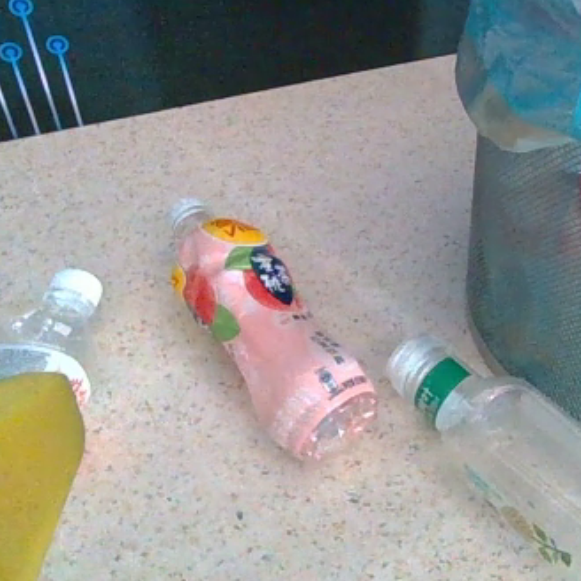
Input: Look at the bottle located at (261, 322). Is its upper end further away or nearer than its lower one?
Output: Further away.
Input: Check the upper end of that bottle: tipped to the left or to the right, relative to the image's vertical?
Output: Left.
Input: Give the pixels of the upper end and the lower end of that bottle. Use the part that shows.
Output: (184, 199) and (341, 449)
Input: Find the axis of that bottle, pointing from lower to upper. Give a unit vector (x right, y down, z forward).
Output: (-0.49, -0.70, 0.52)
